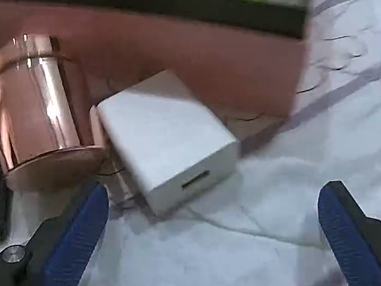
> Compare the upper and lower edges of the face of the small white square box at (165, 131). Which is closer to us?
lower
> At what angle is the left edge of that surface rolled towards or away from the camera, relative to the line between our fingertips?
away by 1 degree
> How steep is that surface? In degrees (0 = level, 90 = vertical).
1 degree
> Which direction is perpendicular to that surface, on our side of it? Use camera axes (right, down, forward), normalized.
[-0.06, -0.55, -0.83]
